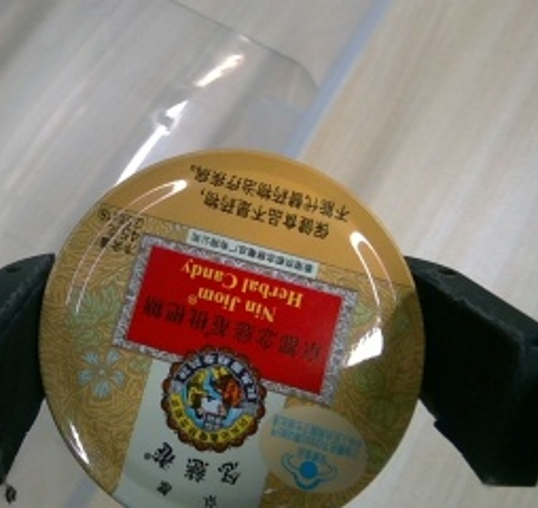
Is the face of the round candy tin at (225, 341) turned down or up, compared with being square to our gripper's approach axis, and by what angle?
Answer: up by 23°
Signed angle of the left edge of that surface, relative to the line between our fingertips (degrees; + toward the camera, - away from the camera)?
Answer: 0
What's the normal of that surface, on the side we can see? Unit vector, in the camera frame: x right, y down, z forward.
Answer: x=0.18, y=-0.08, z=-0.98
